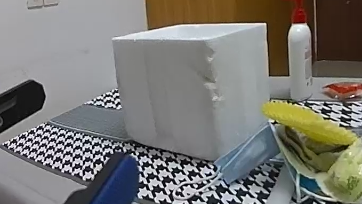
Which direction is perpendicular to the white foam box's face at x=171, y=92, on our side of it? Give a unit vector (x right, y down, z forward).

(-0.60, 0.32, -0.74)

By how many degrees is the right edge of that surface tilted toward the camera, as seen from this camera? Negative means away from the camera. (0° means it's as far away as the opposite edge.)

40

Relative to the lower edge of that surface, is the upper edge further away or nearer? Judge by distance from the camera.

nearer

